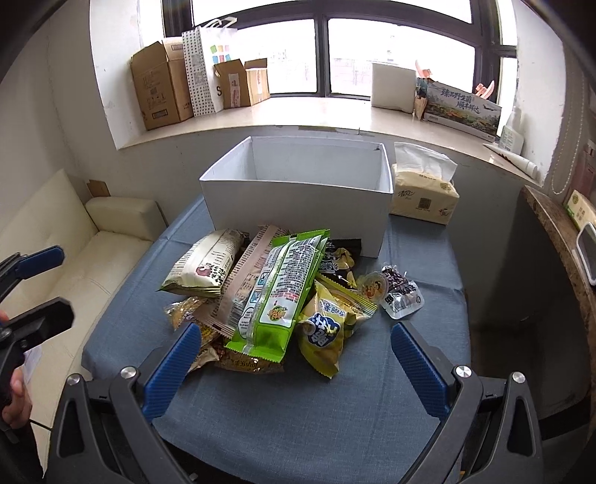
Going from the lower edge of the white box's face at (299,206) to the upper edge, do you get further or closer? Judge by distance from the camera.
Closer.

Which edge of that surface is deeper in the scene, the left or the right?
Left.

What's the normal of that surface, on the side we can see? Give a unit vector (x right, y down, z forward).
[-0.23, 0.67, -0.70]

